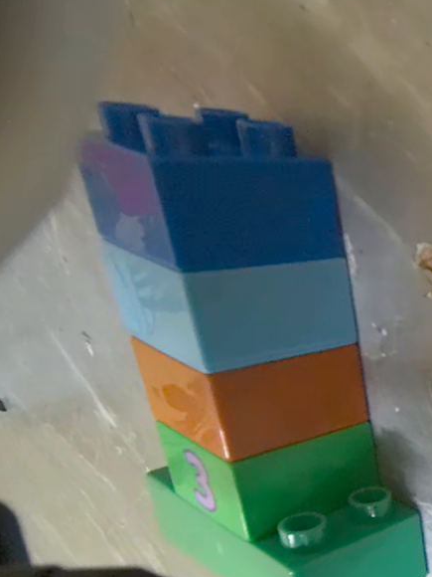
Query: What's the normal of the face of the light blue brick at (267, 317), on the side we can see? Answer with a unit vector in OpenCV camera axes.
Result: (0.13, 0.21, -0.97)
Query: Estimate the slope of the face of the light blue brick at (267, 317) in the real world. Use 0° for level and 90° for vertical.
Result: 71°
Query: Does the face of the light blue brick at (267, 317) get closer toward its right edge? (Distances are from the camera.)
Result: No
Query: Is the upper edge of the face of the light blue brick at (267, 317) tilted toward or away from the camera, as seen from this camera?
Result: Toward
